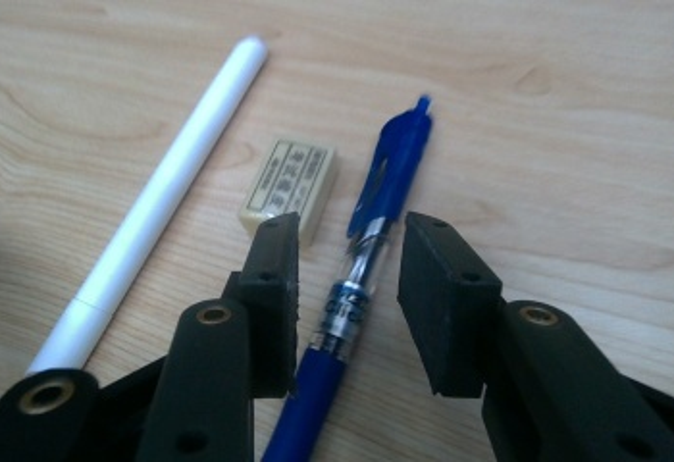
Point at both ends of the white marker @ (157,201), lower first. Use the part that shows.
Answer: (46,381) and (259,39)
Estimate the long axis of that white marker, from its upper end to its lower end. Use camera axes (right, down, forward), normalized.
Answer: (-0.35, 0.85, -0.40)
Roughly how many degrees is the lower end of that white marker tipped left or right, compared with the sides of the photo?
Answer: 32 degrees left.
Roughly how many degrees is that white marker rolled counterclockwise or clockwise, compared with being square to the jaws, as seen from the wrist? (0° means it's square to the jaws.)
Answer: 29 degrees clockwise.
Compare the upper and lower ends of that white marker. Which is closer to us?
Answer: Lower.
